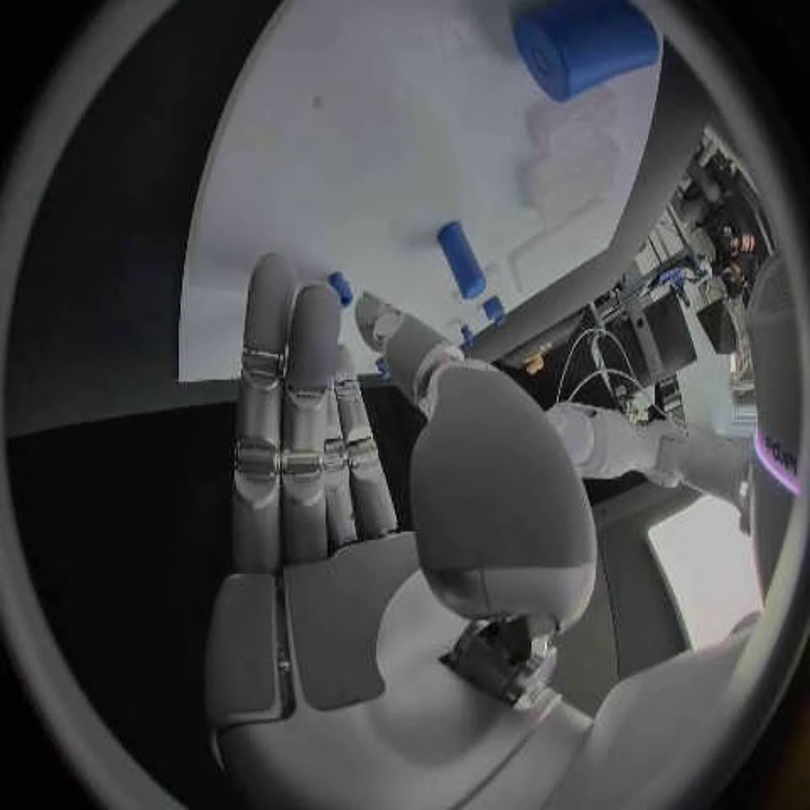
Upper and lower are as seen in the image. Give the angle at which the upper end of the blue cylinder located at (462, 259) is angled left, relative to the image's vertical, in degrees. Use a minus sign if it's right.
25
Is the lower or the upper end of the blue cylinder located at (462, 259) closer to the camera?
lower
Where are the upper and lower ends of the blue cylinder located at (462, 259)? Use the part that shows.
(445, 224) and (477, 294)
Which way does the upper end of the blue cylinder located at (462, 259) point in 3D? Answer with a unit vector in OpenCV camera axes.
(-0.35, -0.93, 0.13)
